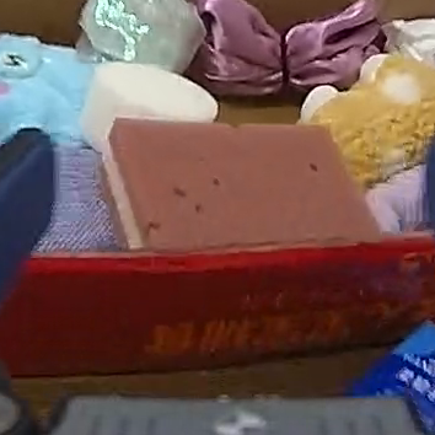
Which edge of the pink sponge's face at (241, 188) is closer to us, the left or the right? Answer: left
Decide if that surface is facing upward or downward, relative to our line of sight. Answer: up
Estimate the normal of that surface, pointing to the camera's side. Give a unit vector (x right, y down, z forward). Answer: [0.32, -0.63, -0.70]
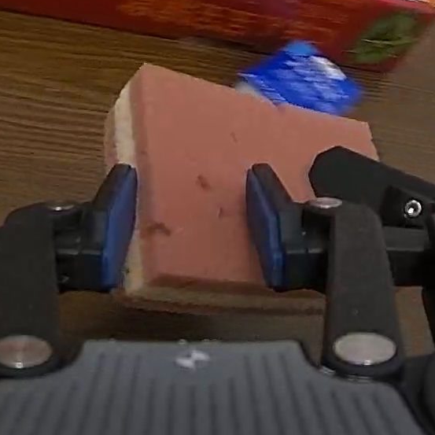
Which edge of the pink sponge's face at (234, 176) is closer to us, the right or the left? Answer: left
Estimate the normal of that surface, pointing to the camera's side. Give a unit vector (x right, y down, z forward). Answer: [0.46, -0.44, -0.78]
